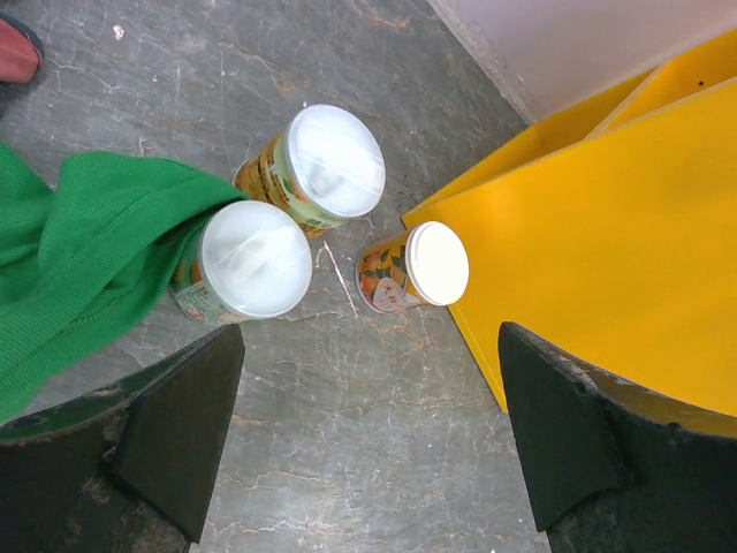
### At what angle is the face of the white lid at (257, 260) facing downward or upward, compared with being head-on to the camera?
15 degrees up.

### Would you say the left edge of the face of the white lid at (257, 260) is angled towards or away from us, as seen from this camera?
Towards.

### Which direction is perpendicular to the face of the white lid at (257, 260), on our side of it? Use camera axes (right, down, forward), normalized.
x=0.61, y=-0.20, z=-0.77

